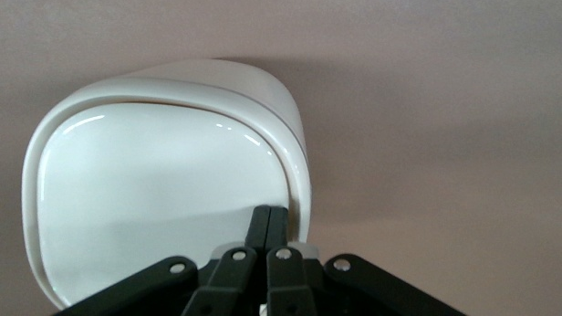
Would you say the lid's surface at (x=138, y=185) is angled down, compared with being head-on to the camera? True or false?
true

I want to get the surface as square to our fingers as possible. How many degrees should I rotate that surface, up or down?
turn it up by 5 deg

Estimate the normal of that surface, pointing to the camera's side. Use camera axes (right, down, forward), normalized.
[-0.03, 0.38, -0.92]

